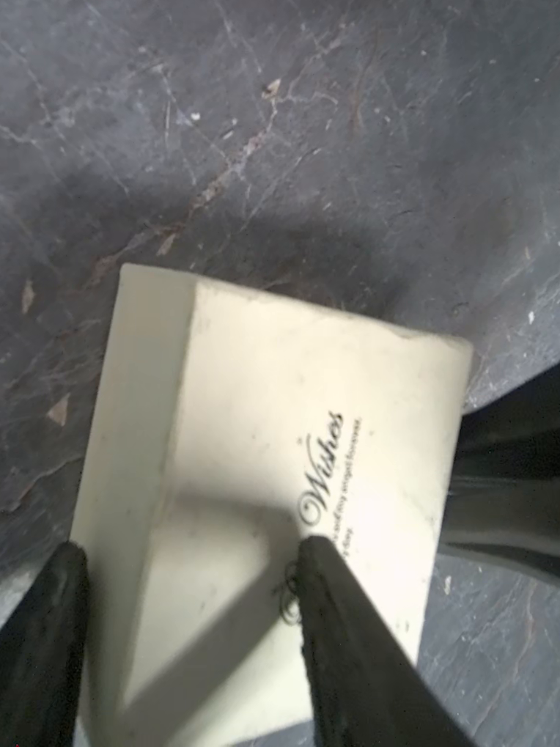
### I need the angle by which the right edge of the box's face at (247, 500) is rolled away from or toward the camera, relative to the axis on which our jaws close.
29° away

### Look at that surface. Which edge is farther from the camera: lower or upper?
lower

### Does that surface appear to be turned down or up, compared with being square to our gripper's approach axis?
up

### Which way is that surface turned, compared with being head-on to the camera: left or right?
right

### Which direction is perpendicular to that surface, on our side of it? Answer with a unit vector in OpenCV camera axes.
(0.64, 0.19, -0.75)

